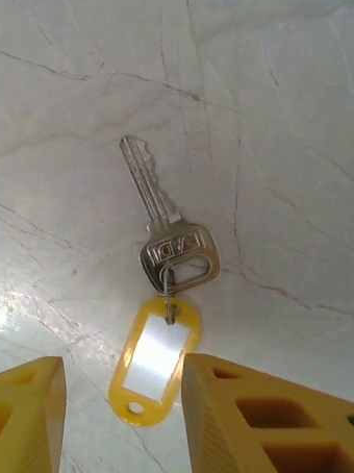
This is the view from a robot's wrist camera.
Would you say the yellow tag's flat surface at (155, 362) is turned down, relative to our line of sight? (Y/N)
Y
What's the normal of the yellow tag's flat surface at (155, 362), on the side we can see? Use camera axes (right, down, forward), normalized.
(-0.06, 0.17, -0.98)
